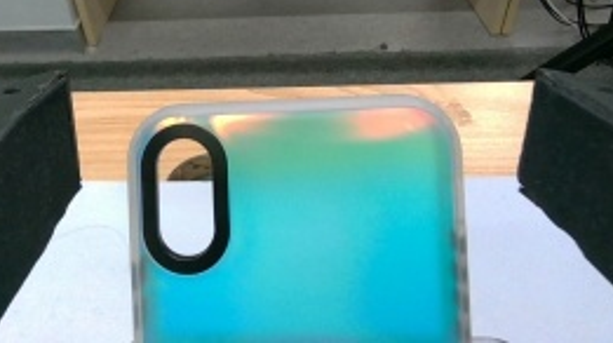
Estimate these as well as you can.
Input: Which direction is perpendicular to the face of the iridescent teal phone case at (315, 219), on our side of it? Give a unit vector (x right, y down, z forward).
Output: [0.09, 0.18, -0.98]
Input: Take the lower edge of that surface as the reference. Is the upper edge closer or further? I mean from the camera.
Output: Closer
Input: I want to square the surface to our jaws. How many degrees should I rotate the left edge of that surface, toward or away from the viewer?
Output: Turn it toward the viewer by 1°
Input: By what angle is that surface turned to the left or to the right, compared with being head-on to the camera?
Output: Right by 6°
